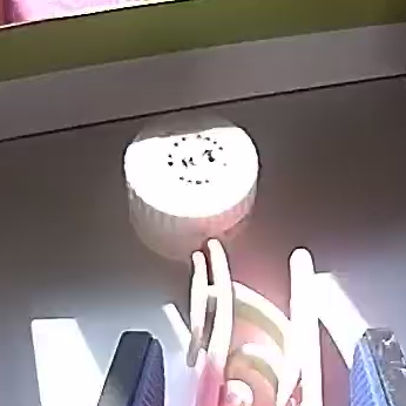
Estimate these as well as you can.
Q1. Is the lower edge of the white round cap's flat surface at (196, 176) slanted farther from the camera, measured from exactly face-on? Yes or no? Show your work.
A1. Normal (right, down, forward): x=0.06, y=-0.51, z=-0.86
Result: No.

